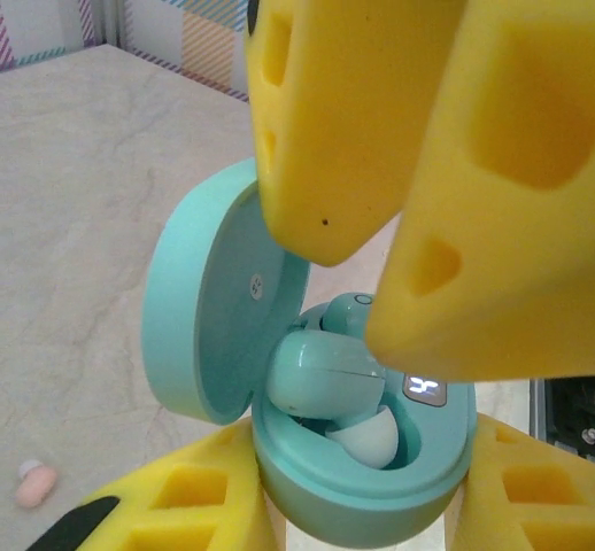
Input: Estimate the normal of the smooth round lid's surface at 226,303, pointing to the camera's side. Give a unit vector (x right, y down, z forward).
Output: x=0.96, y=0.11, z=-0.26
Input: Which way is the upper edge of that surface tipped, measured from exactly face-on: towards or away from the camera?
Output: towards
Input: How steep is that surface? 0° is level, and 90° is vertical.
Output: 73°
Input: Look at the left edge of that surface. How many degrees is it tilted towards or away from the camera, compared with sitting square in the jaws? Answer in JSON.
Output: {"direction": "towards", "degrees": 80}
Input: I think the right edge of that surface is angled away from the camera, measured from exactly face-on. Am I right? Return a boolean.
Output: true
